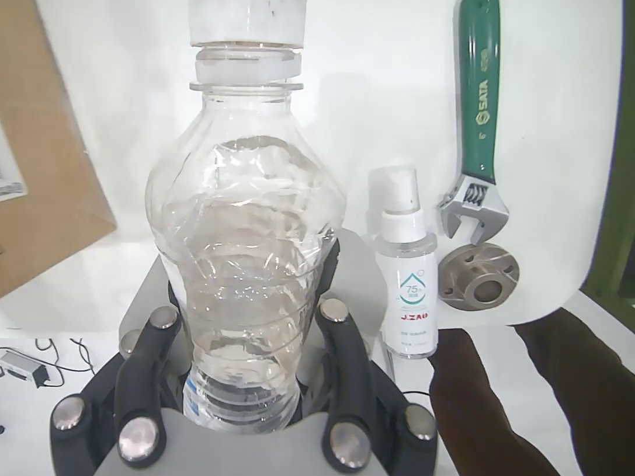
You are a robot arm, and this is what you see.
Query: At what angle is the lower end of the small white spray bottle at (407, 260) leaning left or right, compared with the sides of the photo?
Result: Right by 4 degrees.
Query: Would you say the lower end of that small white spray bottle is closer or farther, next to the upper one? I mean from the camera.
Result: Farther.
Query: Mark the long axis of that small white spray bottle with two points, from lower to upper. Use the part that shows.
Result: (414, 359) and (399, 165)
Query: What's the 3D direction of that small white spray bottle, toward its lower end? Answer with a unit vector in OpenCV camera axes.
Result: (0.16, 0.96, 0.23)
